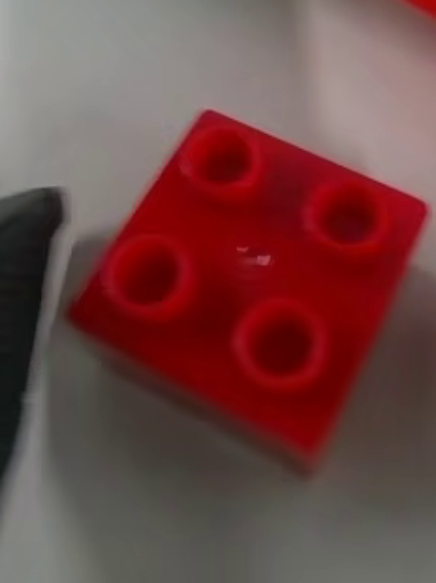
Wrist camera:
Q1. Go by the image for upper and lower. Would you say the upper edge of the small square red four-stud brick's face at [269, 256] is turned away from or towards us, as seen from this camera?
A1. Away from us

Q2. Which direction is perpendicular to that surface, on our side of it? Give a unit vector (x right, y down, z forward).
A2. x=-0.06, y=-0.26, z=-0.96

